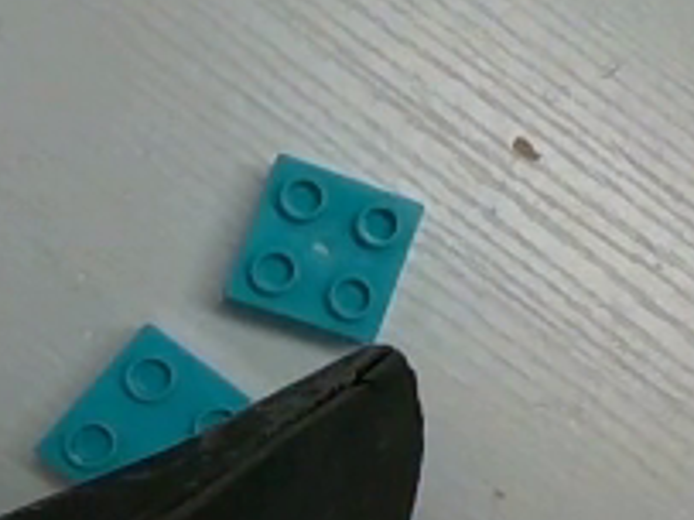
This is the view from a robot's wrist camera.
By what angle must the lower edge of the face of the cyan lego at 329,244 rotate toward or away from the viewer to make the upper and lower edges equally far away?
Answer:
turn it away from the viewer by 4°
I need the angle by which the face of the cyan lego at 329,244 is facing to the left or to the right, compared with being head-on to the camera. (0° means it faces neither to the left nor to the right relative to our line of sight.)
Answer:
right by 2°
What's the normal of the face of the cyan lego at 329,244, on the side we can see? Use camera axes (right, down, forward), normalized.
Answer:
(0.05, -0.06, -1.00)
